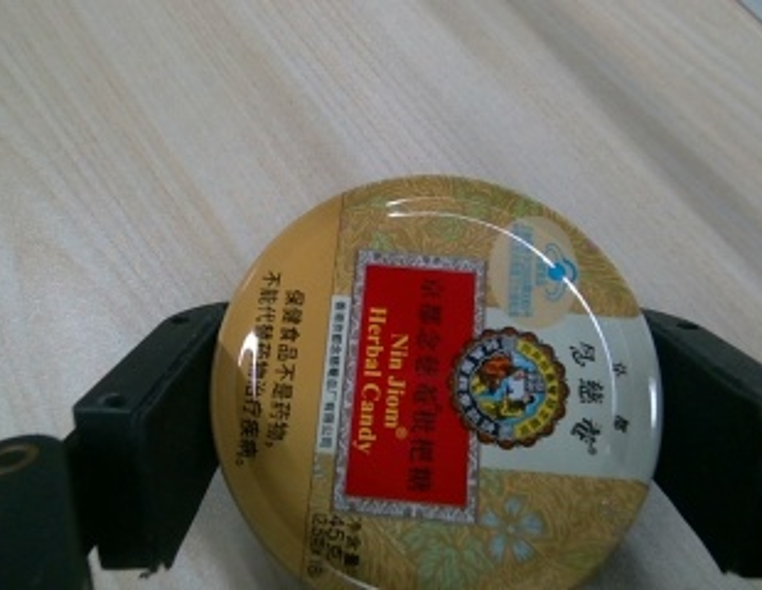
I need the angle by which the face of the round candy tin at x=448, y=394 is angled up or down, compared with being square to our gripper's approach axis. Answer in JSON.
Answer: {"direction": "up", "degrees": 33}
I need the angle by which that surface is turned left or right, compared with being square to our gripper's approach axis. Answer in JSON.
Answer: {"direction": "left", "degrees": 2}
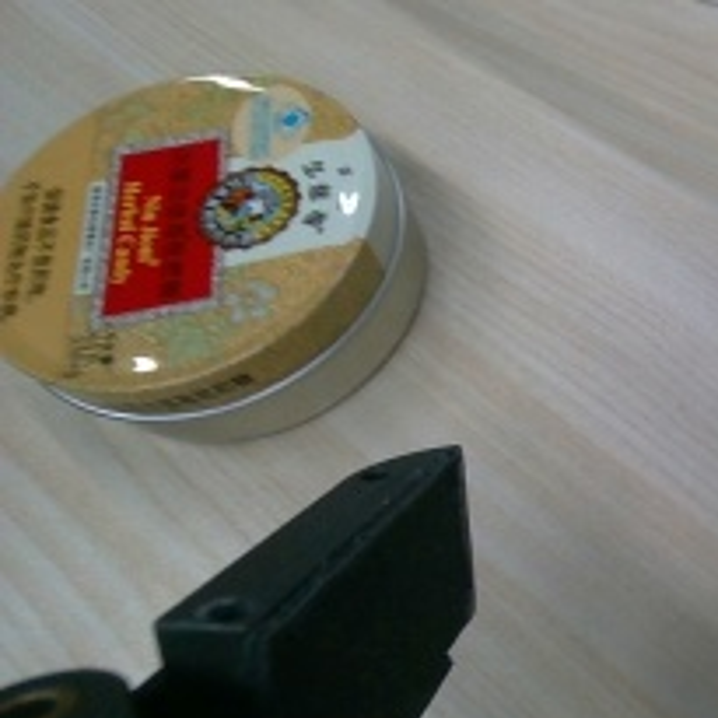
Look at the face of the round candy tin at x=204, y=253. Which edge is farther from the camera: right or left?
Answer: The left edge
